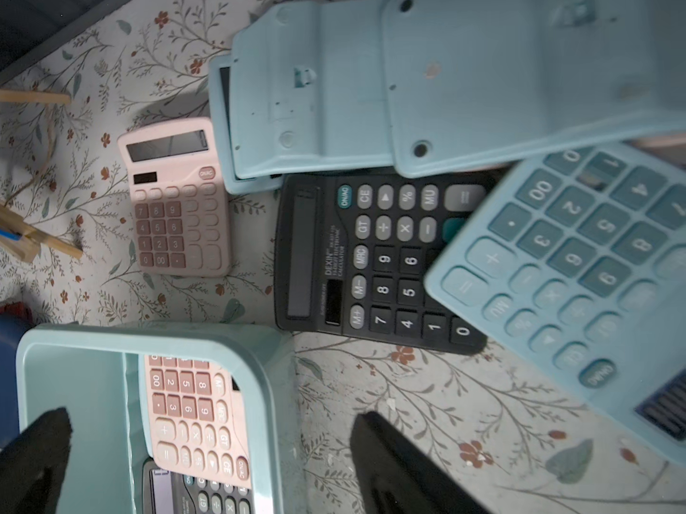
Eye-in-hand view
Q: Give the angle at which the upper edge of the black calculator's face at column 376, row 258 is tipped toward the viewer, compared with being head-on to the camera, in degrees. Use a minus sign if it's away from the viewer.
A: 3
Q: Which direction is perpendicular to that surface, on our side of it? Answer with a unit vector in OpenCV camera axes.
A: [0.01, 0.05, -1.00]
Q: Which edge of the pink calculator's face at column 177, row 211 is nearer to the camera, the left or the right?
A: right
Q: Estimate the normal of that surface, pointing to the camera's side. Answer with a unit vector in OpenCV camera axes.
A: [-0.13, 0.18, -0.97]
